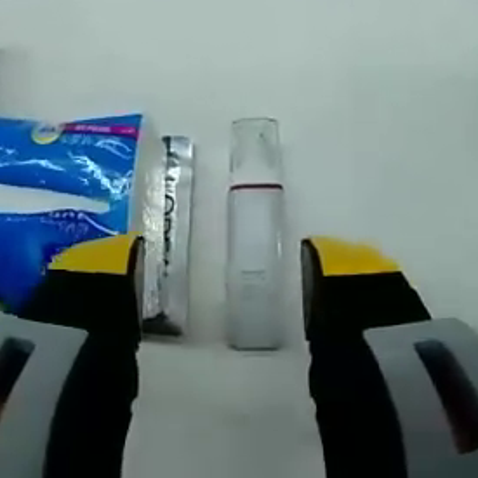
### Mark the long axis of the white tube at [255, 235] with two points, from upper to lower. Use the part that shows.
[257, 118] and [249, 350]

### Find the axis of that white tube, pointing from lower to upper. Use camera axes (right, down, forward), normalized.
[0.04, -1.00, 0.08]

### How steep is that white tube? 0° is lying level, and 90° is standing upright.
6°

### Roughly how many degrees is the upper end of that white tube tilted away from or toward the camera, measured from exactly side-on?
6° away

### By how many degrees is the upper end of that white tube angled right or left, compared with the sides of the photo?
2° right

